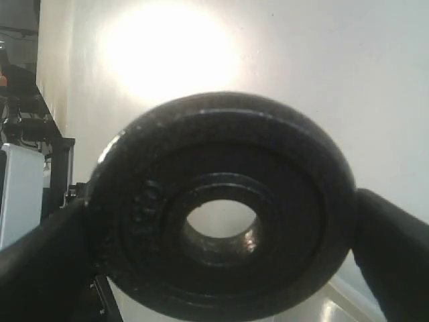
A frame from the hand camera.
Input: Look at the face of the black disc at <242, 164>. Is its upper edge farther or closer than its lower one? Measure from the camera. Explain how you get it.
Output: Normal (right, down, forward): [0.03, 0.35, -0.94]
Result: Closer.
